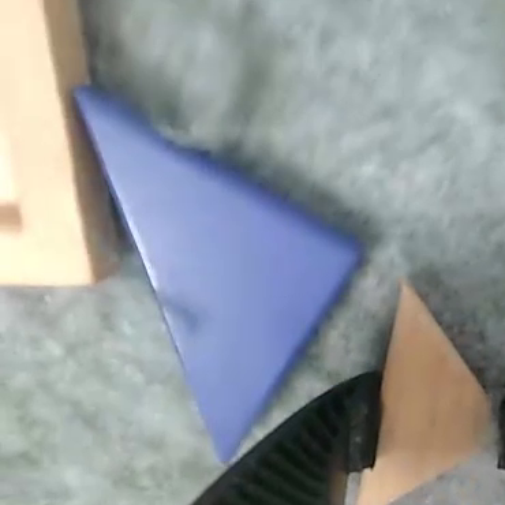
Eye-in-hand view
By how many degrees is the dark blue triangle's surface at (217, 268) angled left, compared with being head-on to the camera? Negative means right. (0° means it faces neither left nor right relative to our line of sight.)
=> 18
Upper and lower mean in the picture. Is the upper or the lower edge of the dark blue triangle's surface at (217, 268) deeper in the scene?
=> lower
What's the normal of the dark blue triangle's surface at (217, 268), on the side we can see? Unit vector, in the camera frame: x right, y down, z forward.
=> [-0.24, 0.30, -0.92]
